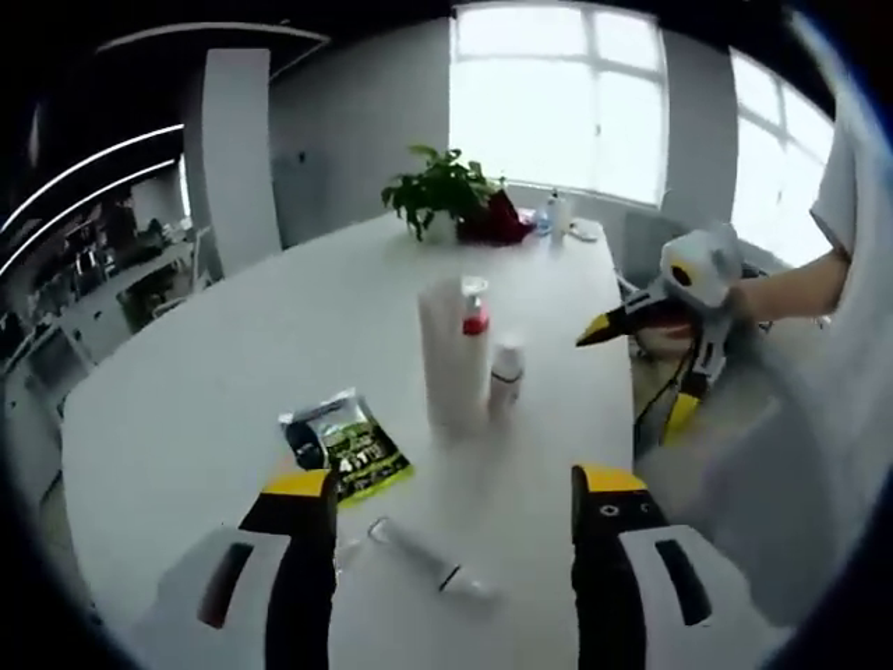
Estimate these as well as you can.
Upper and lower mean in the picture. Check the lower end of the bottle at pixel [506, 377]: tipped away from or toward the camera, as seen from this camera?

away

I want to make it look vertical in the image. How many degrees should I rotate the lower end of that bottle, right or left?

turn it 10 degrees right

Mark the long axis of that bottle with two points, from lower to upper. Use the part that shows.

[498, 415] and [512, 339]

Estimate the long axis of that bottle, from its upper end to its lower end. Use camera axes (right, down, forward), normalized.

(-0.05, 0.90, 0.44)

